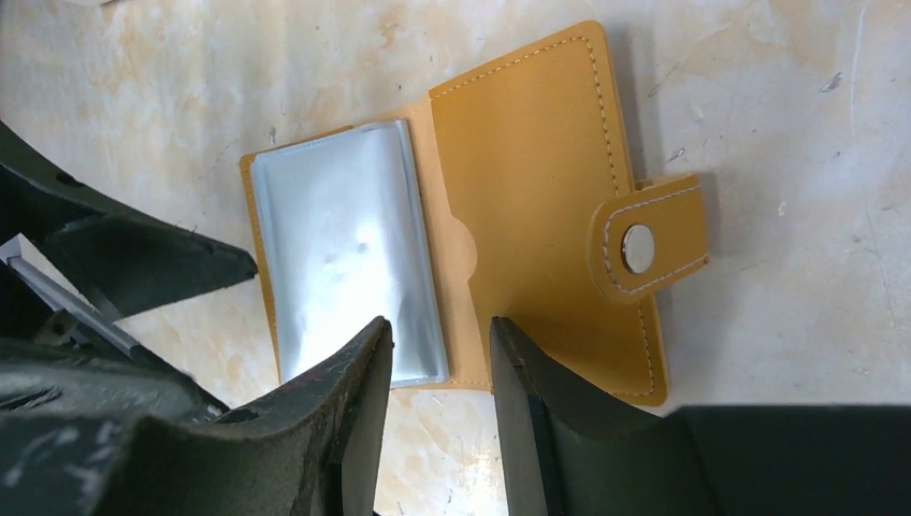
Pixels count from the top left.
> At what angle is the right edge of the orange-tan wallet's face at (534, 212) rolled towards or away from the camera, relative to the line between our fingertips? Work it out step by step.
Normal (right, down, forward): x=-0.63, y=0.19, z=-0.75
Line between the fingertips: x=1.00, y=0.01, z=0.01
Result: 40° towards
